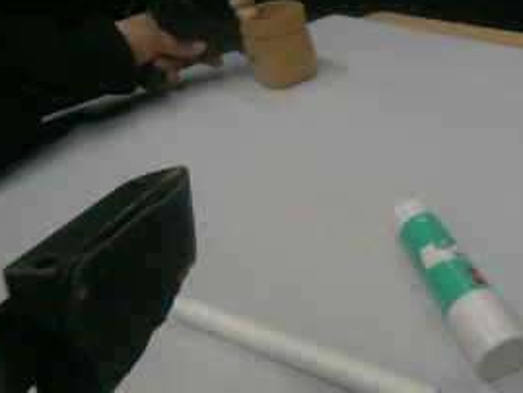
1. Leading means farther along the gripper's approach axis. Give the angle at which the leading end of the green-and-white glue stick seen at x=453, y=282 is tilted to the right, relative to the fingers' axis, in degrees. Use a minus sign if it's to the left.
-17
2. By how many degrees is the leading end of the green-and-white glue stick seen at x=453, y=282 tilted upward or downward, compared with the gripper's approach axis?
up by 13°
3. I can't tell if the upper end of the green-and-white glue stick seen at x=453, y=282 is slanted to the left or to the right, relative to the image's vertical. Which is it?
left
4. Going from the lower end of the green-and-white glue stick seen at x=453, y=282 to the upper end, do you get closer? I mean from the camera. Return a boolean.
false
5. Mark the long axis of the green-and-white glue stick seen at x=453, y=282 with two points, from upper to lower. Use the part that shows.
x=401, y=203 and x=513, y=372
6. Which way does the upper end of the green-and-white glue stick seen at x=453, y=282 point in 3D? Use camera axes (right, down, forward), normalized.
x=-0.11, y=-0.56, z=0.82
